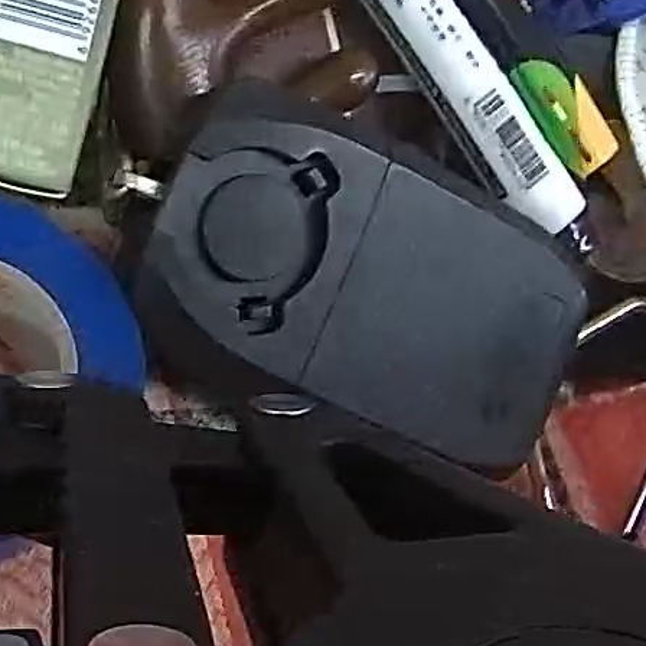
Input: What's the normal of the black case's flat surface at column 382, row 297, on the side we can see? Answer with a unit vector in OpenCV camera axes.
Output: (0.44, 0.06, -0.89)
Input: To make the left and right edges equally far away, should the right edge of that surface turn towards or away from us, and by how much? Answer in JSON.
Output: {"turn": "towards", "degrees": 29}
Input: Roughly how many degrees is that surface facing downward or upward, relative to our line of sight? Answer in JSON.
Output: {"direction": "down", "degrees": 2}
